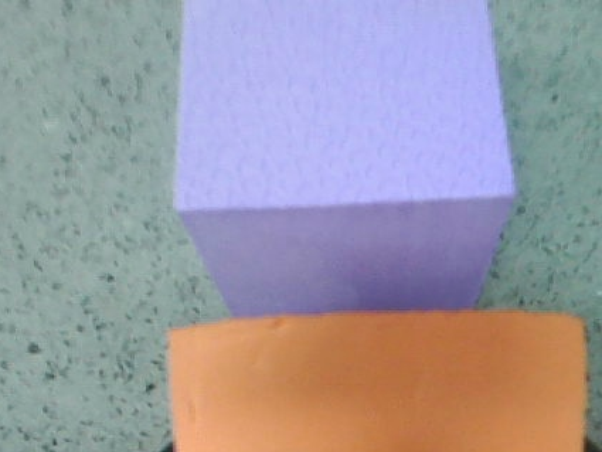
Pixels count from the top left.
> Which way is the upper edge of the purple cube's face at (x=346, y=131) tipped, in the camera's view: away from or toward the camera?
Away from the camera
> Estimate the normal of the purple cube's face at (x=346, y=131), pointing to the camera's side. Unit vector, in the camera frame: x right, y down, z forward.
x=-0.11, y=-0.49, z=-0.87
